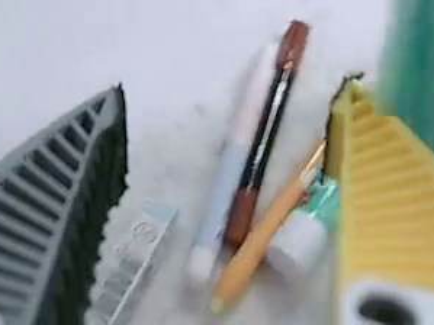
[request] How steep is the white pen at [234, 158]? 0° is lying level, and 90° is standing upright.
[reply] 6 deg
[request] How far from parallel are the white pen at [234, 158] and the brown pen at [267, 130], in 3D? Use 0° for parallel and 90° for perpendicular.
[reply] 2 deg
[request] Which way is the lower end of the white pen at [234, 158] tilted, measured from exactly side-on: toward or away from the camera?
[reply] toward
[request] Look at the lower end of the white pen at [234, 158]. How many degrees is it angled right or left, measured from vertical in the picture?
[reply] left by 18 deg
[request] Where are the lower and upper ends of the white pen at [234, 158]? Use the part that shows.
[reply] [192, 287] and [272, 41]
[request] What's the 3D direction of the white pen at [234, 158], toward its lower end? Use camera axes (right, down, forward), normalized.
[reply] [-0.28, 0.73, -0.62]
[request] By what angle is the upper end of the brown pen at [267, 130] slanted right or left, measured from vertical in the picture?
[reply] right by 17 deg
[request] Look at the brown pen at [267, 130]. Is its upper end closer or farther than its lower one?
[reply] farther
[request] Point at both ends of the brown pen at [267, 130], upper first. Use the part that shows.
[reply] [301, 21] and [231, 246]
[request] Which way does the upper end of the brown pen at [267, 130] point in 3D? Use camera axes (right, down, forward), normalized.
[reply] [0.29, -0.75, 0.60]
